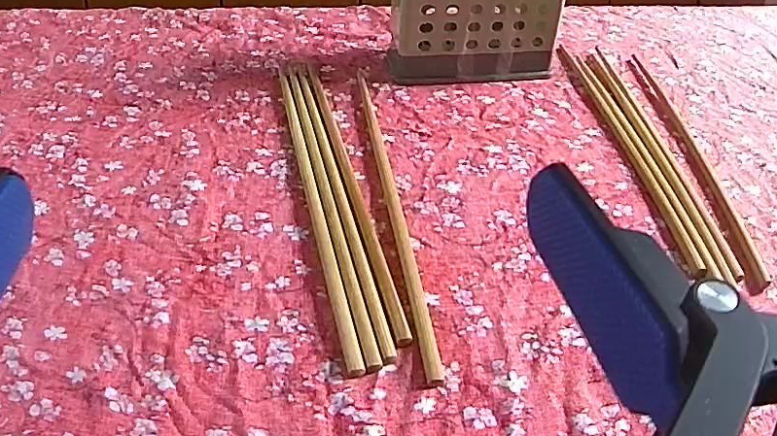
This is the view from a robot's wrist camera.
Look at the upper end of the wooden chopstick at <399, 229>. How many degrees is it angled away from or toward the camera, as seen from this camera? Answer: Away from the camera by 49 deg
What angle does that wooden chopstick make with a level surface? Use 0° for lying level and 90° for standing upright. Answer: 0 deg
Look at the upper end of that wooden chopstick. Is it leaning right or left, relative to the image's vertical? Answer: Left
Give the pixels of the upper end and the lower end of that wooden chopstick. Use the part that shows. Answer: <358, 73> and <437, 384>
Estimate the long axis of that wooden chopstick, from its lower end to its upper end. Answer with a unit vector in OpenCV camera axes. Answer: [-0.17, -0.68, 0.72]
